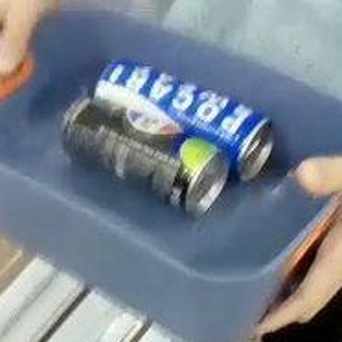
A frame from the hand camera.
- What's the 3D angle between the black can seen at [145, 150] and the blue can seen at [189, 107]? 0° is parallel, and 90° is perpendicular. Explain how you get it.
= Ends: left [65, 116]; right [223, 188]
Axis, right to left (right, down, forward): x=-0.84, y=-0.40, z=0.38
Other ends: right [273, 148]; left [103, 70]
Other axis, left to right: x=0.83, y=0.43, z=-0.37
Result: 2°
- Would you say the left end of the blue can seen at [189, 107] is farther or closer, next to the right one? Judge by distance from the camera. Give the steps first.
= Ends: left [103, 70]; right [273, 148]
Axis, right to left (right, down, forward): x=-0.83, y=-0.43, z=0.37
Result: farther
